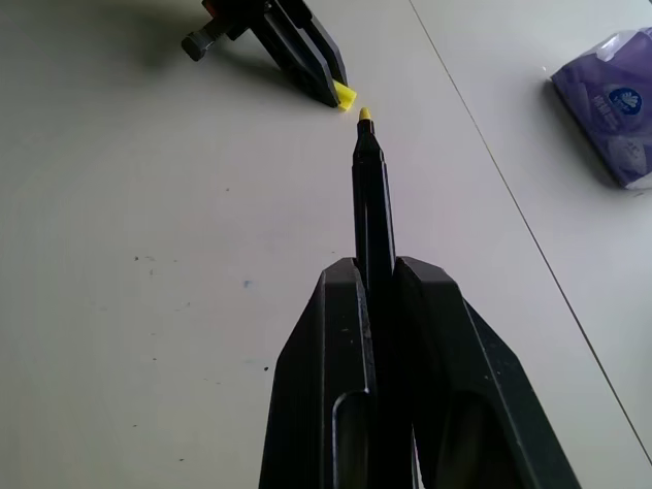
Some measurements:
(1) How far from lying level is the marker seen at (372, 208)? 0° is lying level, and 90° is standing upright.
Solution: 7°.
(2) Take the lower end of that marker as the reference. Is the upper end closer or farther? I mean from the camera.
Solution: Farther.
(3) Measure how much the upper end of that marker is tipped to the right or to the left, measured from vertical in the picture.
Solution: 4° to the left.
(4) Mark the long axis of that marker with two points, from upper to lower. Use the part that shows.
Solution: (365, 109) and (379, 304)
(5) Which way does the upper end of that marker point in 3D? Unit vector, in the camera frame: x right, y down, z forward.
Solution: (0.00, -0.85, 0.53)
